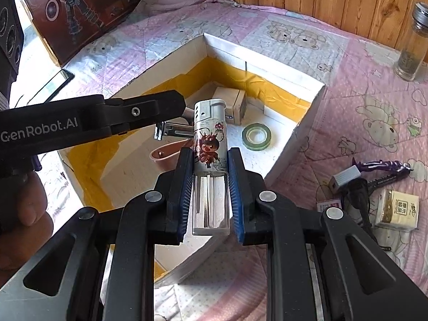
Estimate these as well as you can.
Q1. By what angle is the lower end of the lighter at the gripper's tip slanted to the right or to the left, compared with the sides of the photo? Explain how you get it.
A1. Ends: lower x=212, y=235; upper x=209, y=99
Result: 1 deg right

